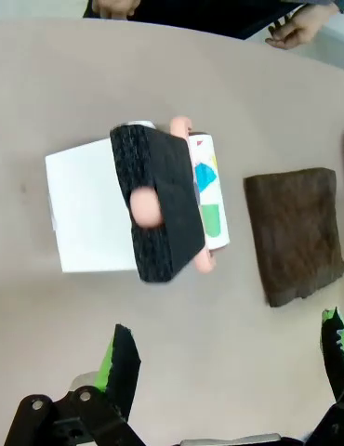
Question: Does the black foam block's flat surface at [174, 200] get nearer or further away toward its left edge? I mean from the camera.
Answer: Nearer.

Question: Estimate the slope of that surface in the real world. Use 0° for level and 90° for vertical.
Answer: 45°.

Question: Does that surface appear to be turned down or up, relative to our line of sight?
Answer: Up.

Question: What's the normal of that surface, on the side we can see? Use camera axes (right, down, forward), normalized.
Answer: (0.94, -0.17, -0.31)

